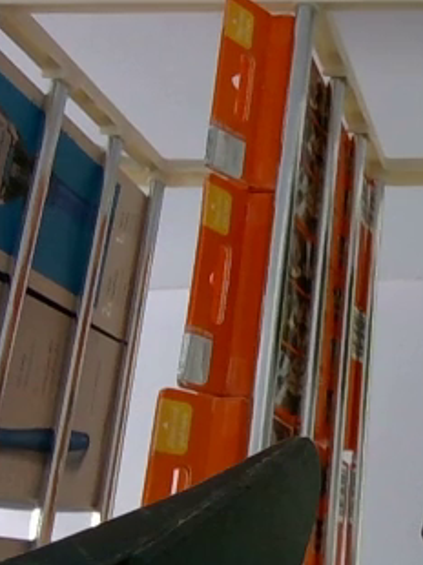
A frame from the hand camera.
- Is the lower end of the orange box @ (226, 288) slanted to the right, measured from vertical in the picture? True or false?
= False.
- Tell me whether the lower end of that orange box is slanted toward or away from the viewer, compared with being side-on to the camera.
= Toward.
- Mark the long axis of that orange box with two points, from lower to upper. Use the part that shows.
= (212, 394) and (242, 181)
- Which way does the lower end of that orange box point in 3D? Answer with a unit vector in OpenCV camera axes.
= (-0.14, 0.93, -0.35)
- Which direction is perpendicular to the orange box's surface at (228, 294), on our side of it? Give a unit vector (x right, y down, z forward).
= (0.12, -0.32, -0.94)
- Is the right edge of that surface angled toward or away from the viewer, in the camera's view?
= Away.
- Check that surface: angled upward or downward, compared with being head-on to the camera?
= Up.
